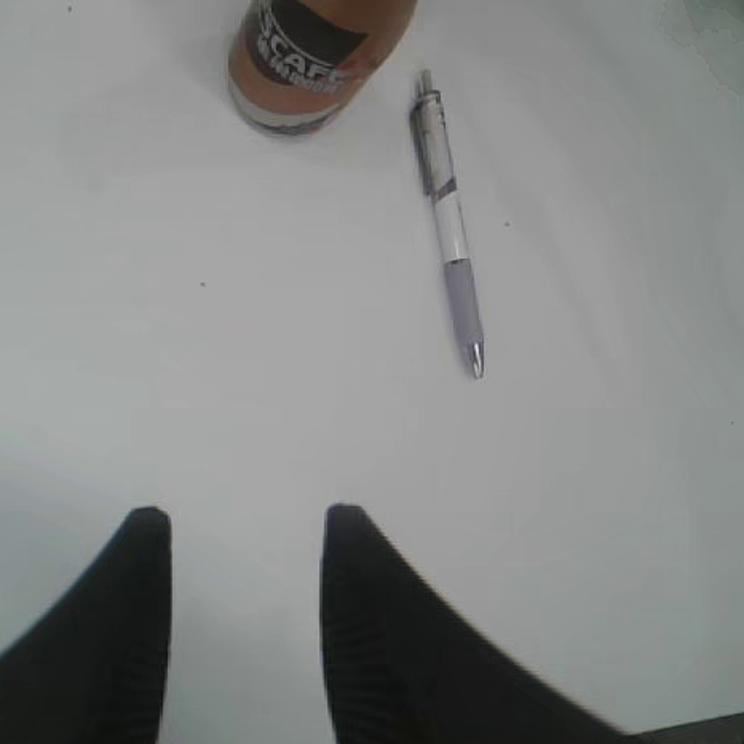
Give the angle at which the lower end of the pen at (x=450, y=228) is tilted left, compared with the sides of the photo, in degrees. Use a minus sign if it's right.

-11

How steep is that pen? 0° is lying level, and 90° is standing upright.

0°.

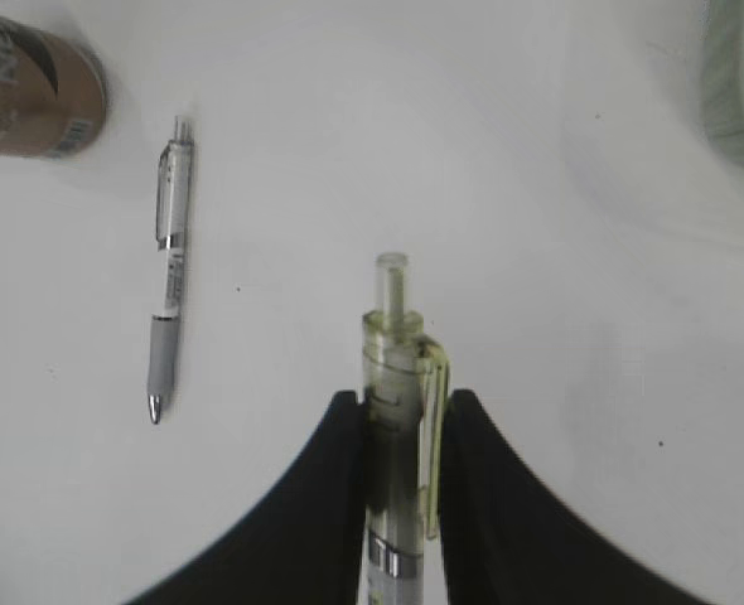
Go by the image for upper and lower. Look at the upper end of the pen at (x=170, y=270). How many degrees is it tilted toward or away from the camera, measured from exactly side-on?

11° toward.

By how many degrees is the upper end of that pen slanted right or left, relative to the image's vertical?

3° right.

